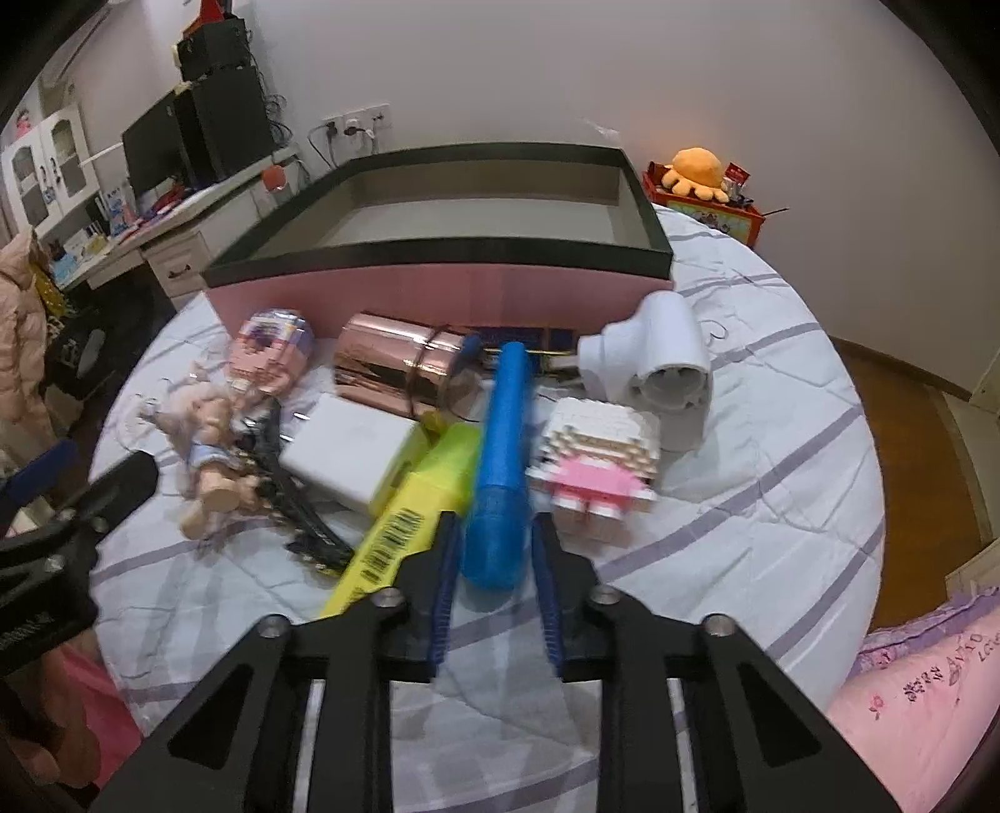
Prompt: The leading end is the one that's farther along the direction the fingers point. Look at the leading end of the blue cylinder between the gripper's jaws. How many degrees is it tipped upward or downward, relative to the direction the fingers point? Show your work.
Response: Ends: upper x=515, y=342; lower x=492, y=594
Axis, lower to upper (right, down, forward): x=0.08, y=-0.74, z=0.66
Fingers: x=-0.02, y=-0.20, z=0.98
Result: 37 degrees upward.

